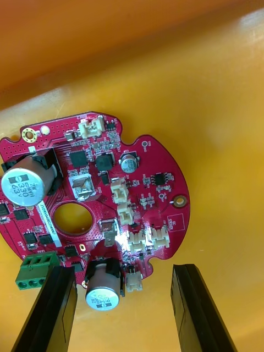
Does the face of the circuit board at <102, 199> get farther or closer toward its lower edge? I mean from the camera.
farther
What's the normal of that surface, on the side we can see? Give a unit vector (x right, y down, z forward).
[0.12, 0.34, -0.93]
